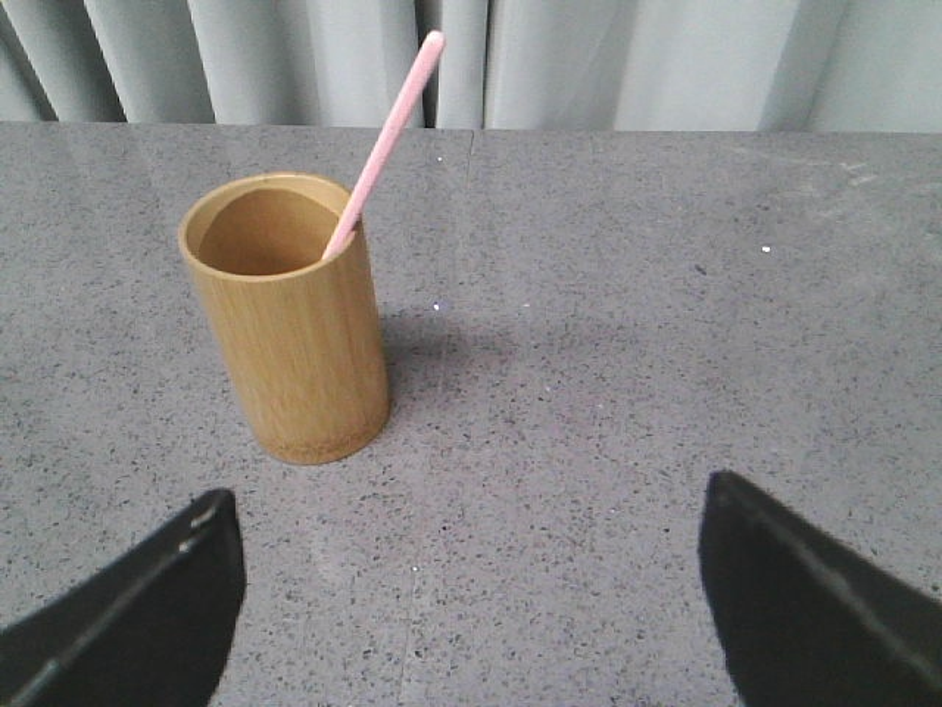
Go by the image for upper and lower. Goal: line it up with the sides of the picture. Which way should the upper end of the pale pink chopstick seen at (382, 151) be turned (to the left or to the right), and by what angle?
Turn it 26 degrees to the left
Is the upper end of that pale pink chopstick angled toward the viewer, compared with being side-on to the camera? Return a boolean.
True
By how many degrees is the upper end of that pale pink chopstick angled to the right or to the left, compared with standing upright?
28 degrees to the right
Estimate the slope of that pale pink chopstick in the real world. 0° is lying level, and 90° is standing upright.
62 degrees
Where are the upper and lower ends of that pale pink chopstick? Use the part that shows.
(440, 32) and (327, 262)
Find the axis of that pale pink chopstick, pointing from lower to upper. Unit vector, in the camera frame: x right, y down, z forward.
[0.46, -0.60, -0.65]
